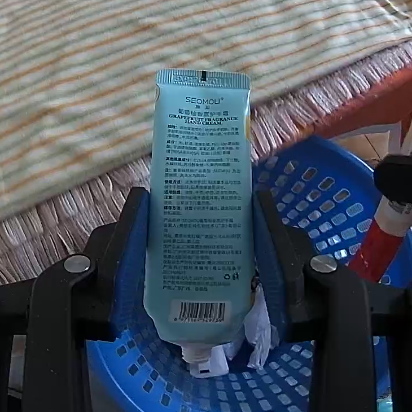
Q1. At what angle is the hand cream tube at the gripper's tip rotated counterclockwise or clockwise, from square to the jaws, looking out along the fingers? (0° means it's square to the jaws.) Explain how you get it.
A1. Ends: upper (202, 69); lower (200, 362)
Axis, lower to upper (right, down, forward): [0.00, -0.99, 0.15]
Fingers: [-0.03, -0.51, 0.86]
Result: Clockwise by 1 degree

